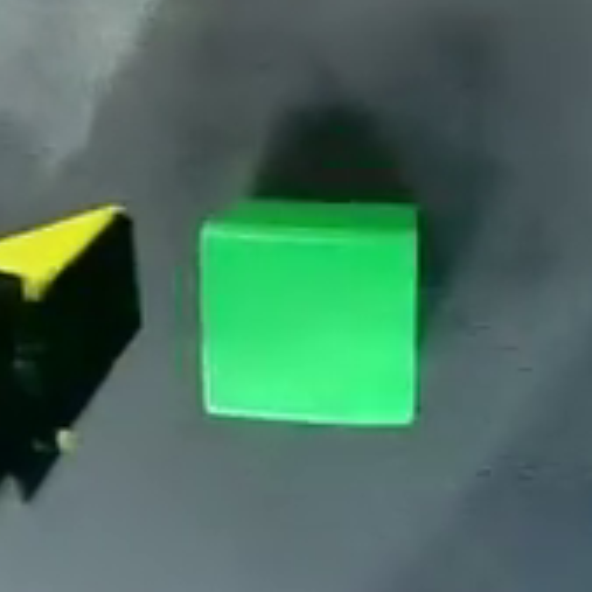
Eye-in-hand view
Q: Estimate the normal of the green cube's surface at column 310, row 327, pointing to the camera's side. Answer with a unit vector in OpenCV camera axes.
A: [-0.16, 0.27, -0.95]
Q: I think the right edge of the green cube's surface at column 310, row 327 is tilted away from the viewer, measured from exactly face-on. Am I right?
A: Nope.
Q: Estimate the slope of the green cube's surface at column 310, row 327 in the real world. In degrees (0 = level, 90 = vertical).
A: 1°.
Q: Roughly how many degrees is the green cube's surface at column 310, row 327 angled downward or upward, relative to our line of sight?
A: 18° down.
